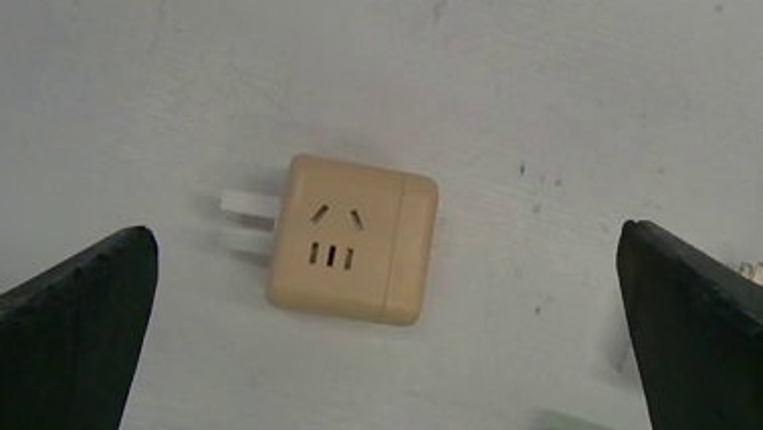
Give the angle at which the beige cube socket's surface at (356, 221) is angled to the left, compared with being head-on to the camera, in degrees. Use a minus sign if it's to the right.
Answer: -5
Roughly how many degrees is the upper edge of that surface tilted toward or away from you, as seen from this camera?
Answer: Away from me by 3 degrees.
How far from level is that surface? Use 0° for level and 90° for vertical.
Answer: 1 degree.
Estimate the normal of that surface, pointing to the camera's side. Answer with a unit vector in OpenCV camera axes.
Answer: [0.13, -0.06, -0.99]
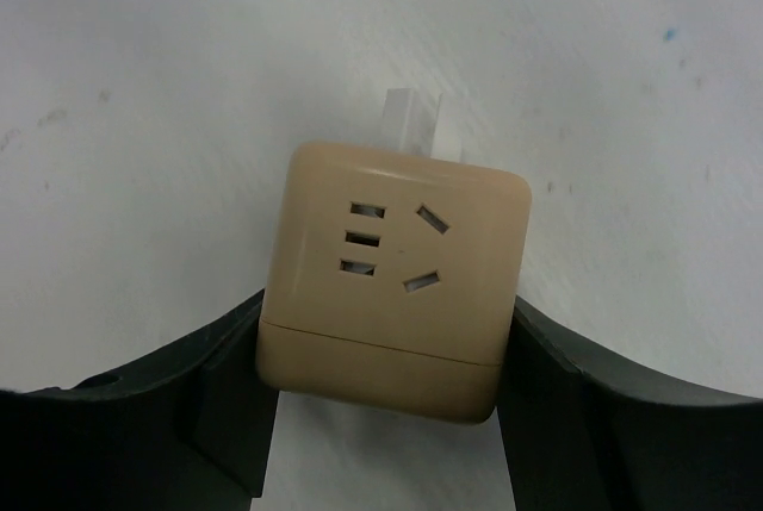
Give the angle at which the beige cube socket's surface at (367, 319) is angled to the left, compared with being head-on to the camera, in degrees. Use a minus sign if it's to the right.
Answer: 3
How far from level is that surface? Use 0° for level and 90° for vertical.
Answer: 6 degrees.
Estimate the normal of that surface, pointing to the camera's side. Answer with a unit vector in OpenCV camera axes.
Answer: [-0.03, -0.03, -1.00]
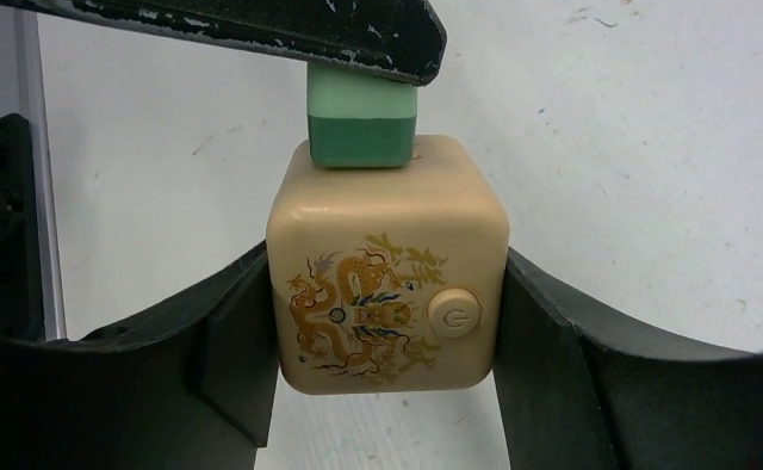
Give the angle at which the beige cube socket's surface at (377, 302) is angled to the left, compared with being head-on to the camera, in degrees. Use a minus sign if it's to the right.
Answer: -2
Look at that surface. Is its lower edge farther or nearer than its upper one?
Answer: Farther.
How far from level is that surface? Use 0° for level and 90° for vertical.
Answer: 44 degrees.
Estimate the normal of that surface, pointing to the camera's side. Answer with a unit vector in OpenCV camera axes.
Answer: [0.04, 0.38, -0.92]
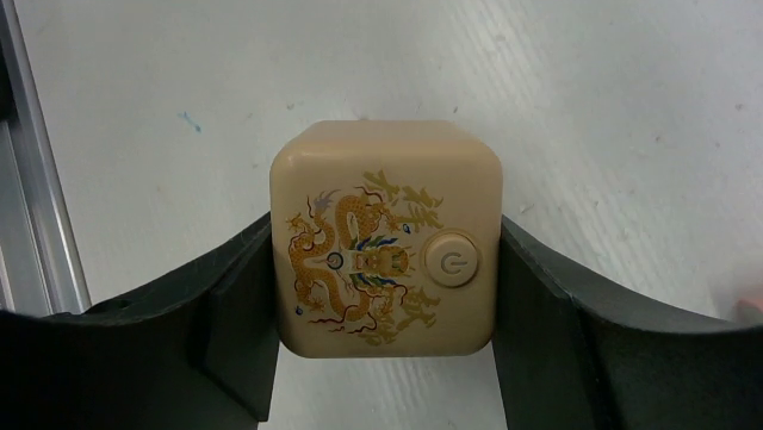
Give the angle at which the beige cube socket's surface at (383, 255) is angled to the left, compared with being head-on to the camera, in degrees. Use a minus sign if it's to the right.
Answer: -1
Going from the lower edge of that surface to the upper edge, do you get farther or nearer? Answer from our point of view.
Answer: Nearer.
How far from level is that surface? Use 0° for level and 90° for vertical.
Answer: 20 degrees.
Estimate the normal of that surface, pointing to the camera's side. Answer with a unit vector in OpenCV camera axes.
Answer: [0.01, 0.23, -0.97]
